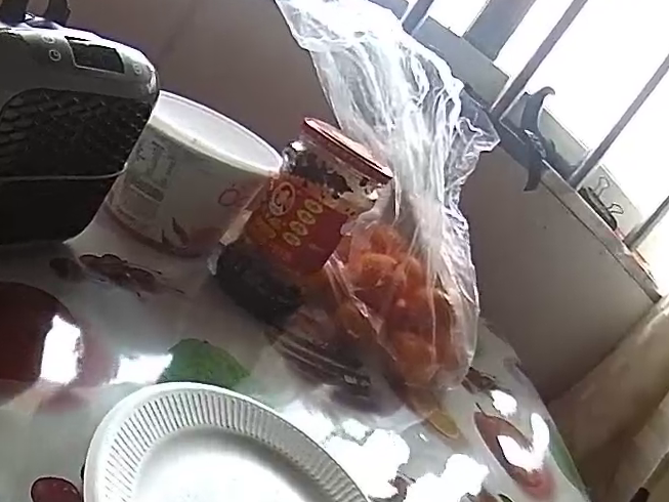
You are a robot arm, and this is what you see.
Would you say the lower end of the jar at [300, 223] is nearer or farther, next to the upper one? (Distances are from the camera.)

Farther.

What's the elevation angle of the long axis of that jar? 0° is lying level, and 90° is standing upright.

87°.

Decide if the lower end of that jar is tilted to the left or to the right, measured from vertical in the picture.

To the left.

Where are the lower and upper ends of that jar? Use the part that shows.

[245, 308] and [354, 139]

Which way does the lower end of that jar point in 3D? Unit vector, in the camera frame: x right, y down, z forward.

[-0.55, 0.79, 0.26]

